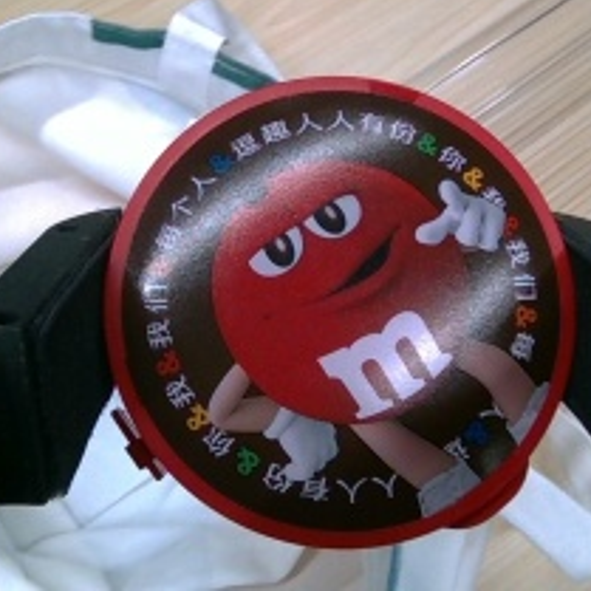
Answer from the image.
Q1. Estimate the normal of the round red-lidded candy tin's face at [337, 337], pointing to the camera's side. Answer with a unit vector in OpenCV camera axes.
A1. [0.01, -0.02, -1.00]

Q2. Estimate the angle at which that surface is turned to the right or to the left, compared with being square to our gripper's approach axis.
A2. 0°

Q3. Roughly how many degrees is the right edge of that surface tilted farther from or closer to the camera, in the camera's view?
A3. farther from the camera by 4°

